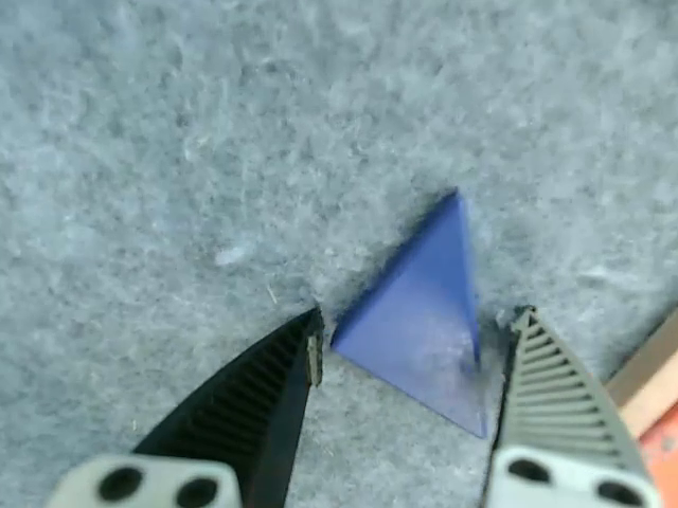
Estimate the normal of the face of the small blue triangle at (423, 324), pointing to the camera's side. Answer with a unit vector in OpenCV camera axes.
(-0.03, 0.41, -0.91)
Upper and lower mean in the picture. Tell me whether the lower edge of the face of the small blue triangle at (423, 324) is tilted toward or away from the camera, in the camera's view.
away
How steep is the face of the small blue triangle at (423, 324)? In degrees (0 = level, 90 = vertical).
1 degree
